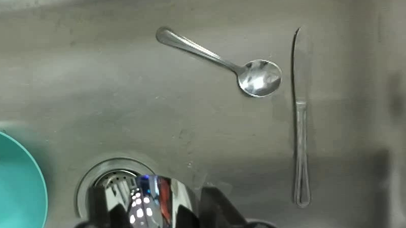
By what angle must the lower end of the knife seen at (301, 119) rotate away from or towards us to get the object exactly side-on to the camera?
Turn it towards us by 2 deg.
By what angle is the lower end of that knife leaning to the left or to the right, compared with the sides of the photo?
0 deg.
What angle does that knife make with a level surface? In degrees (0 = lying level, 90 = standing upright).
1 deg.
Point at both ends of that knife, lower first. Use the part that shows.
(301, 207) and (301, 26)
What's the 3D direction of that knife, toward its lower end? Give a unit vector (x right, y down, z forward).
x=0.05, y=1.00, z=0.01
